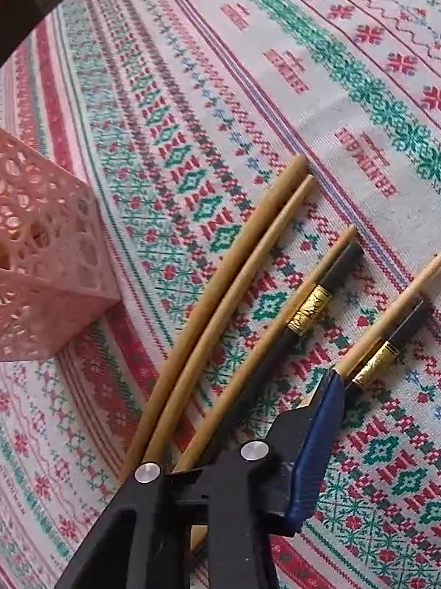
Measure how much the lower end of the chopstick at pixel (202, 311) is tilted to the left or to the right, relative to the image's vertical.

left by 29°

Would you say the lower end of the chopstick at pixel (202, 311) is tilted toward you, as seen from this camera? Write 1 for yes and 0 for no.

0

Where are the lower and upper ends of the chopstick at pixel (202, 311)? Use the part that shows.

(126, 476) and (305, 157)

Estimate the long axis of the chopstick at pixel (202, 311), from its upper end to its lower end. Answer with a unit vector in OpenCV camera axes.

(-0.53, 0.84, 0.11)

